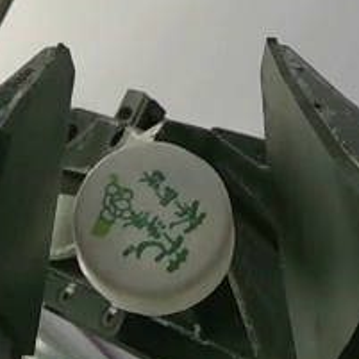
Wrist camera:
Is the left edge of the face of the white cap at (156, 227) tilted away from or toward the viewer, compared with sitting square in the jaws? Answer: Away.
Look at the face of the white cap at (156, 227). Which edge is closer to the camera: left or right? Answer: Right.
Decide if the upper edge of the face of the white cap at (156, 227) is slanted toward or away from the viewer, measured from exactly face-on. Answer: Away.
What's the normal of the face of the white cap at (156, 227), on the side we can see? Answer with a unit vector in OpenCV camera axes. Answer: (-0.18, -0.22, -0.96)
